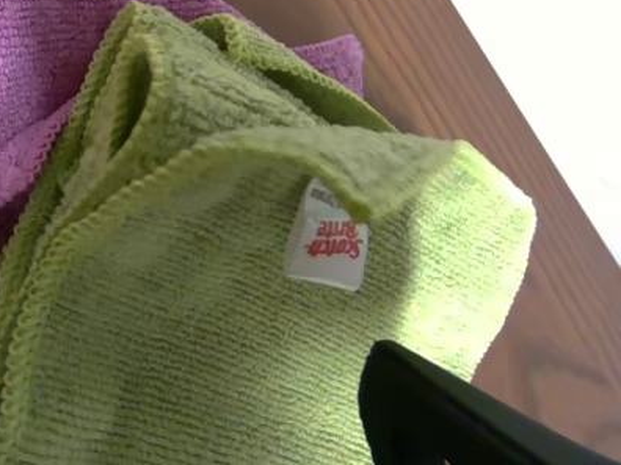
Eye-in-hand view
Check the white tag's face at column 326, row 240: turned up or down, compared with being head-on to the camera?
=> down
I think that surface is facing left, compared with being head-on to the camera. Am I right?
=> no
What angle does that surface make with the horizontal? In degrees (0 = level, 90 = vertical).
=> 22°
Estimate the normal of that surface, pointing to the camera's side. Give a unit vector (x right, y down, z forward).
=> x=0.53, y=0.38, z=-0.76
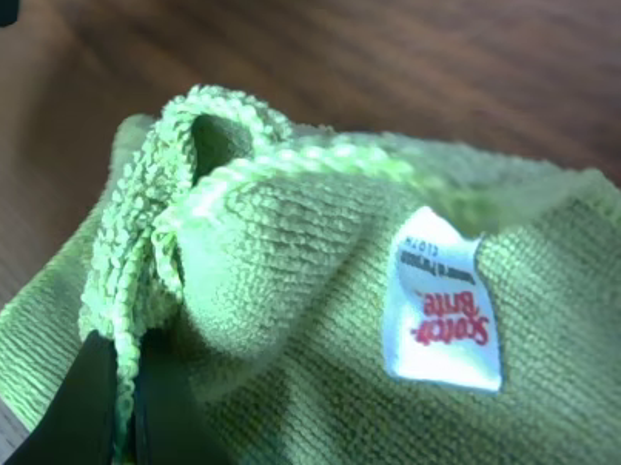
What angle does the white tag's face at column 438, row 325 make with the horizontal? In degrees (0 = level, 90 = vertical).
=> 12°
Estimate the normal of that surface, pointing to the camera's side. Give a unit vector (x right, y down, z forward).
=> x=0.12, y=-0.09, z=-0.99
